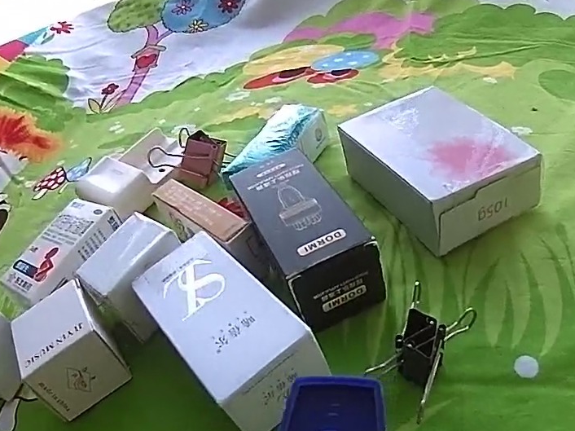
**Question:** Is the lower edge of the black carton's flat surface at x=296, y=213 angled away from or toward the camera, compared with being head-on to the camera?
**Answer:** Toward

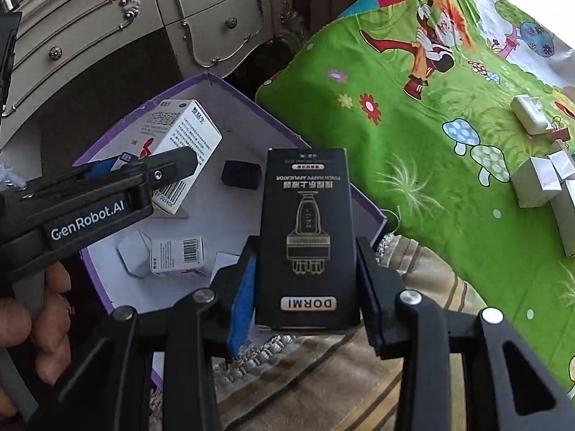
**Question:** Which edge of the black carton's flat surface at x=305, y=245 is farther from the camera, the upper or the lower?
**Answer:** Upper

